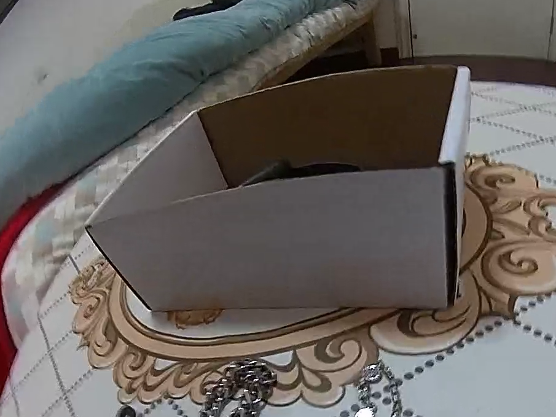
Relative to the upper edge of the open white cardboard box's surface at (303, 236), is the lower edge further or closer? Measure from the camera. Further.
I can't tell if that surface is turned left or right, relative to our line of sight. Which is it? Left.
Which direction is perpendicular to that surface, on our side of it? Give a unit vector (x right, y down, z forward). x=-0.33, y=0.62, z=-0.71
